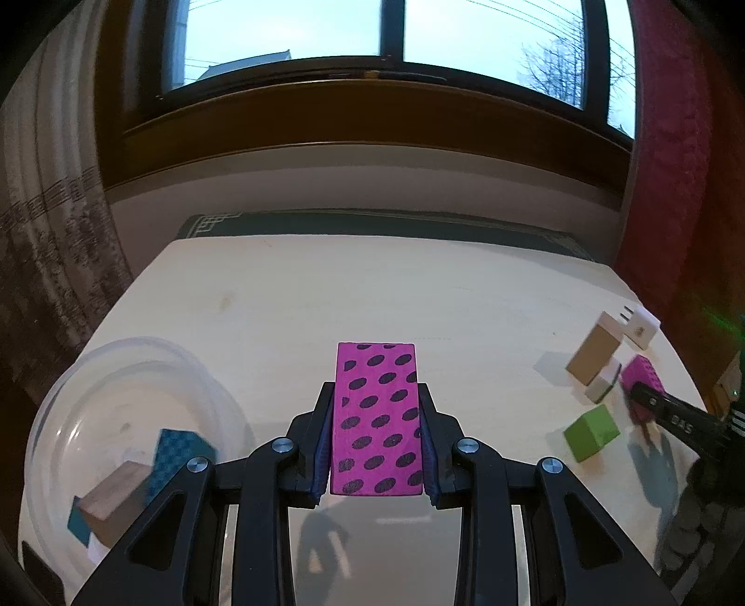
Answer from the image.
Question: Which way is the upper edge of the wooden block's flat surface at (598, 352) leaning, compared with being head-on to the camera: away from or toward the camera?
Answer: Toward.

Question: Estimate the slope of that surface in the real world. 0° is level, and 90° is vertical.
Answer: 90°.

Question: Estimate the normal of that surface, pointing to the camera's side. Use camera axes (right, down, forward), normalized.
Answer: [-0.80, 0.36, -0.49]

